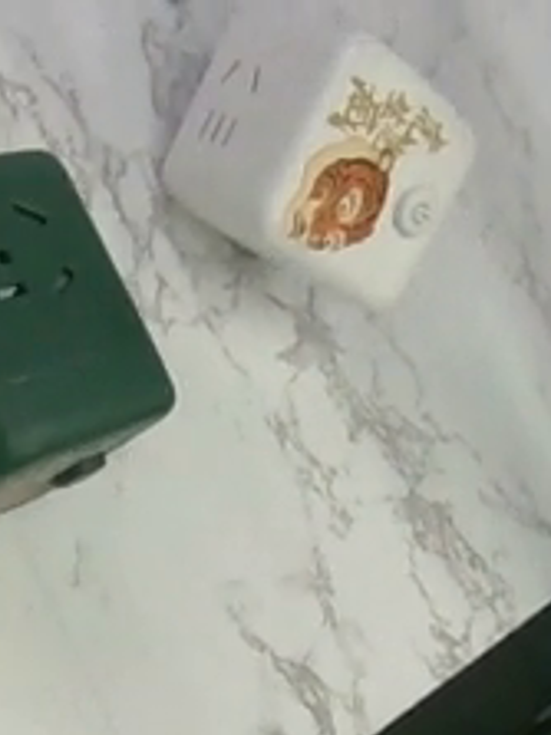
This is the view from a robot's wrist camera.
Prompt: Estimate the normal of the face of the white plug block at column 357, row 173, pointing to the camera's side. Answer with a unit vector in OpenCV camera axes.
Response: x=0.53, y=0.29, z=-0.80

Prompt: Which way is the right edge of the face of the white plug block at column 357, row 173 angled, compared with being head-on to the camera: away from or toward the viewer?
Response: Away from the viewer.

